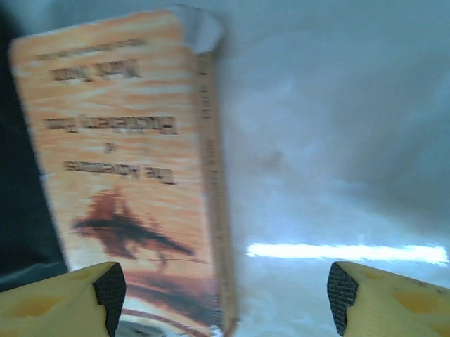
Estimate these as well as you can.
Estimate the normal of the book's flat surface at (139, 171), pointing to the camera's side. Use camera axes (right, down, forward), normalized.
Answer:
(-0.39, 0.35, -0.85)
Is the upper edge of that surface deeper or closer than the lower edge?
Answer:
closer
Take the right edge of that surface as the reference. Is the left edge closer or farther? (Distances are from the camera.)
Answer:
farther
